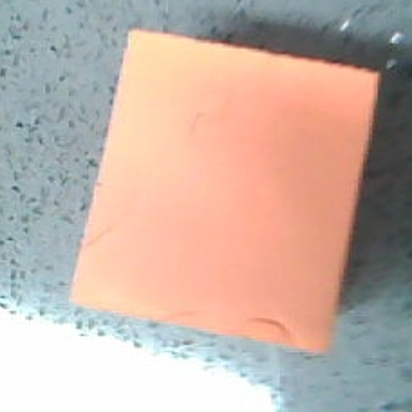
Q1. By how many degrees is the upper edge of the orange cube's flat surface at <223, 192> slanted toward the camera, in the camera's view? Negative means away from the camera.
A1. 2

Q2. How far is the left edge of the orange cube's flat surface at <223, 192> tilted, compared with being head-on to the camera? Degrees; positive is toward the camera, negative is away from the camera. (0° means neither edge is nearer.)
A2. -6

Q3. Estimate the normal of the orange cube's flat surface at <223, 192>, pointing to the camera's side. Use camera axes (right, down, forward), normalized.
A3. [-0.11, 0.04, -0.99]

